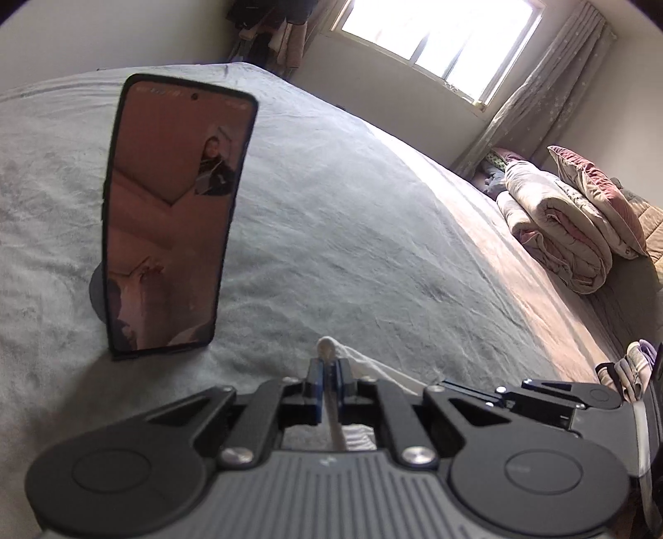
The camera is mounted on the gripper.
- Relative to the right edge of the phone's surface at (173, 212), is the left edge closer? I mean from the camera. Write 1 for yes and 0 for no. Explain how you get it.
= Normal (right, down, forward): [0.61, 0.44, -0.66]
Result: 1
